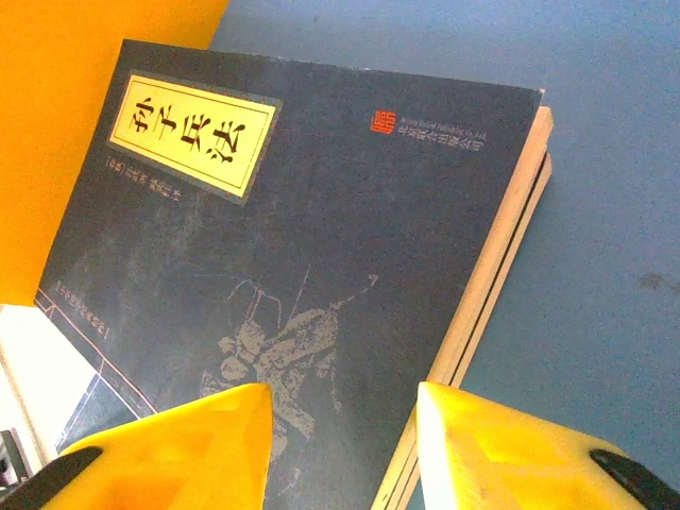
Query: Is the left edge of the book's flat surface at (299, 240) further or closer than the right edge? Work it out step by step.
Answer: Normal (right, down, forward): x=-0.53, y=-0.15, z=-0.84
Result: Further
